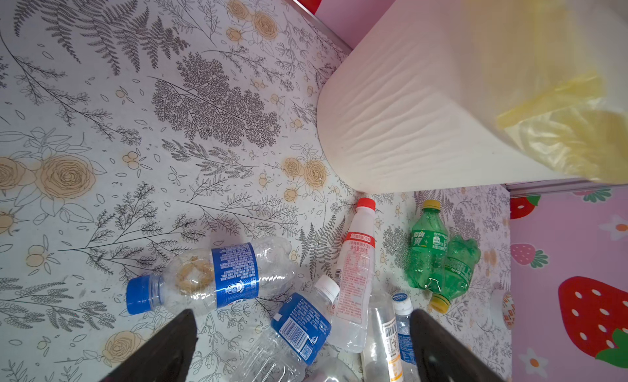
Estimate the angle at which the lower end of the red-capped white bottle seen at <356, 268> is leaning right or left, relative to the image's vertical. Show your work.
Ends: lower <346, 350>; upper <364, 197>
Result: 7 degrees left.

